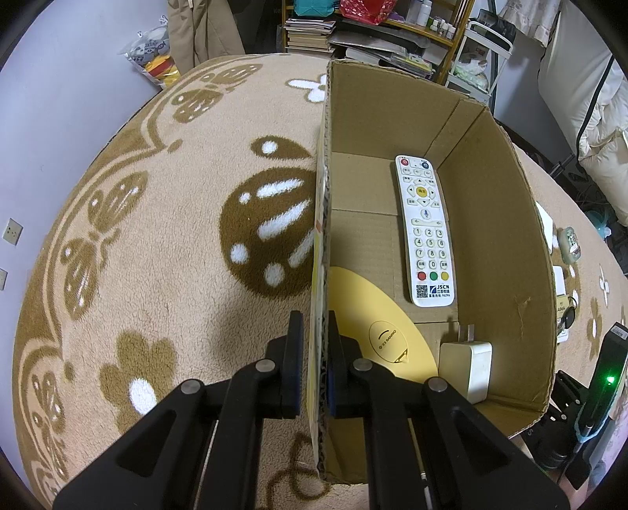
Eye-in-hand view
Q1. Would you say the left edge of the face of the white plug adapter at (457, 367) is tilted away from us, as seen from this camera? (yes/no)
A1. yes

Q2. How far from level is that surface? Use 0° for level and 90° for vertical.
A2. 83 deg

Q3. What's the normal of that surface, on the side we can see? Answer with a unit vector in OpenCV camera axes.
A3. x=-0.99, y=-0.07, z=-0.12

